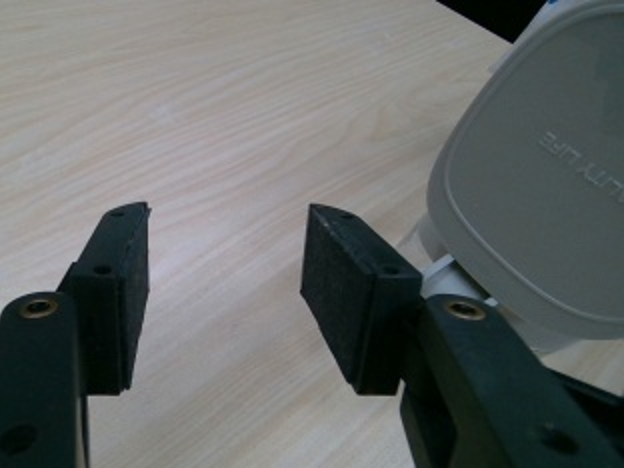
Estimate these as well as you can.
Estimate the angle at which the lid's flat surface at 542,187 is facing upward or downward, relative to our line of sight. Downward by 19°.
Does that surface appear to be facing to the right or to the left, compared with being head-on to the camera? To the left.
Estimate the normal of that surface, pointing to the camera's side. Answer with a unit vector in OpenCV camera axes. [-0.71, 0.35, -0.61]
